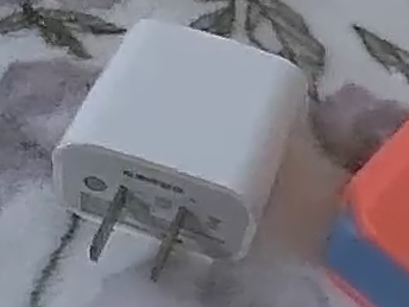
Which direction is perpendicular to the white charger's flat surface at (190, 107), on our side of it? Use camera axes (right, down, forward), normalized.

[0.14, -0.65, -0.75]

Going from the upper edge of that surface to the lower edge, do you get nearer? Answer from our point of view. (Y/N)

Y

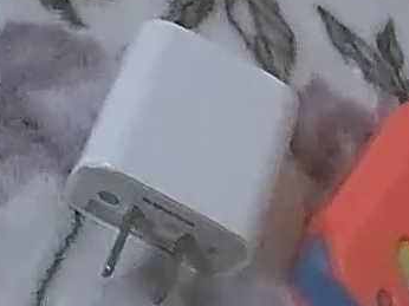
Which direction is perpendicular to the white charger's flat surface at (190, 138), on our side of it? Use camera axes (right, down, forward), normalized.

[0.33, -0.42, -0.85]

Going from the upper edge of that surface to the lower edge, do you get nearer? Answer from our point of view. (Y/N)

Y

